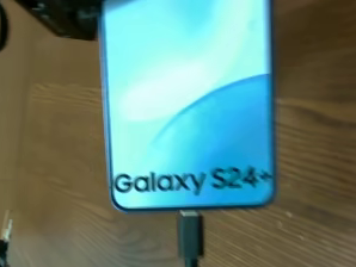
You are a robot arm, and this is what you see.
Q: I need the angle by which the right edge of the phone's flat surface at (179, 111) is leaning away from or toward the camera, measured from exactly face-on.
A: Toward by 7 degrees.
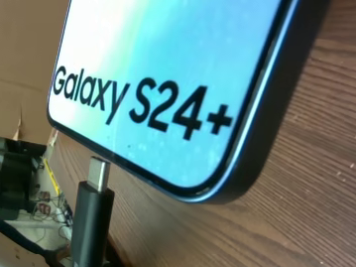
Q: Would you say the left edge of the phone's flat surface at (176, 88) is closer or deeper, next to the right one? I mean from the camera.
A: Deeper.
